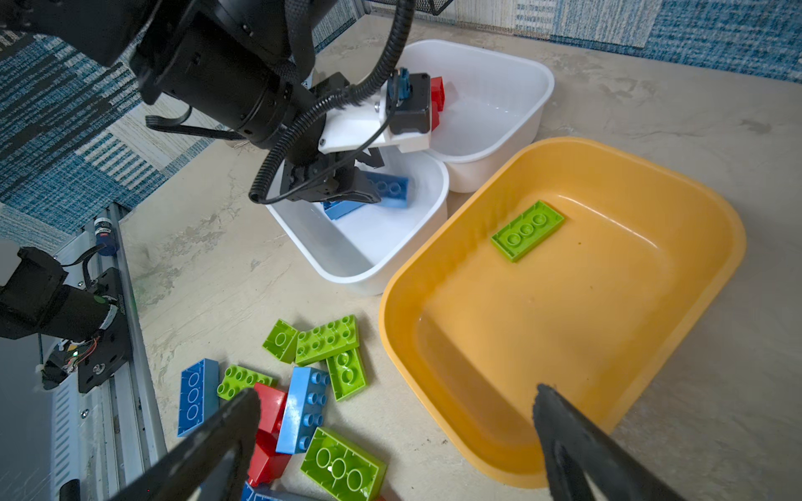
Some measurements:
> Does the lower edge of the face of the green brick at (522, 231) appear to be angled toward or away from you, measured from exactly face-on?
Toward me.
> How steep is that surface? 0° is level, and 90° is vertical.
2 degrees.
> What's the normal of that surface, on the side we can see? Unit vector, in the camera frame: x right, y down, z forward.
x=-0.31, y=-0.51, z=-0.80
